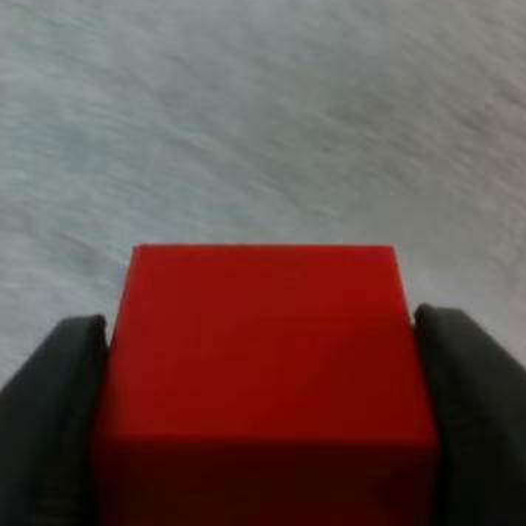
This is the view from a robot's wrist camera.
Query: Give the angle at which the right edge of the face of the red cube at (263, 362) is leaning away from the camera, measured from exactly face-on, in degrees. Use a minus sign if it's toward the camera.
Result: 1
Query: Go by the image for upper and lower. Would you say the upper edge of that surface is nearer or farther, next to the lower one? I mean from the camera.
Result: farther
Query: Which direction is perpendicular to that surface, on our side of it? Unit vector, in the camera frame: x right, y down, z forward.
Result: x=0.01, y=-0.82, z=-0.57
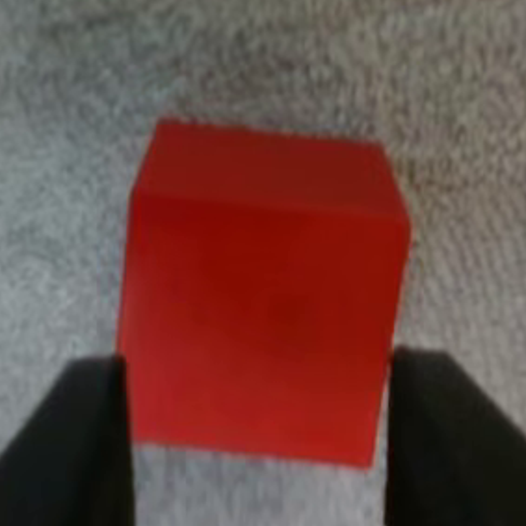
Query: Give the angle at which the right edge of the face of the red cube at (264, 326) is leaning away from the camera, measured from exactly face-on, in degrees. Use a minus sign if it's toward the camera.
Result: 1
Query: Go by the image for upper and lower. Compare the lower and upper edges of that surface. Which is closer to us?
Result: upper
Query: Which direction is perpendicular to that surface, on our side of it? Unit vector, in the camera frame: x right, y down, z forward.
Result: x=0.01, y=0.34, z=-0.94
